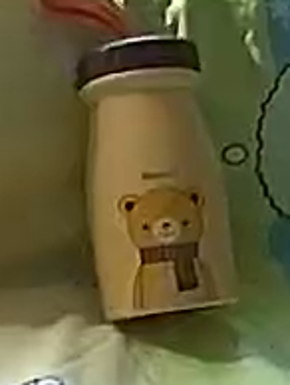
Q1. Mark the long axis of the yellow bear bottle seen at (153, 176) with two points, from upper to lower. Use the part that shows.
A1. (134, 34) and (172, 318)

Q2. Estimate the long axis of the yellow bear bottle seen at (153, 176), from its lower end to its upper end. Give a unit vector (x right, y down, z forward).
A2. (-0.13, -0.96, 0.23)

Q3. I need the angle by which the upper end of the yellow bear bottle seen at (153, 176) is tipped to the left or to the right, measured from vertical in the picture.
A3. 8° left

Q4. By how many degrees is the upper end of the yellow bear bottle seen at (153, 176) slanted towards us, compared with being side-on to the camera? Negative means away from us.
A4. -14

